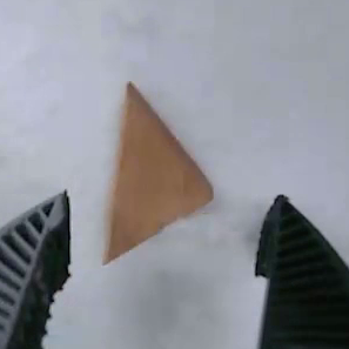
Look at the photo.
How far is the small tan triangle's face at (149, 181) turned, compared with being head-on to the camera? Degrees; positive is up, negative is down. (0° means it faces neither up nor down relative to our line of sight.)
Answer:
-25
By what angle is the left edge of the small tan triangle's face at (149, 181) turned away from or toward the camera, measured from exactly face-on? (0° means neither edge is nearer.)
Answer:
Away by 6°.
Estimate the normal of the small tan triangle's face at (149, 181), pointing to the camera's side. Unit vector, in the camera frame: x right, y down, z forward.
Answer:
[-0.05, 0.42, -0.91]
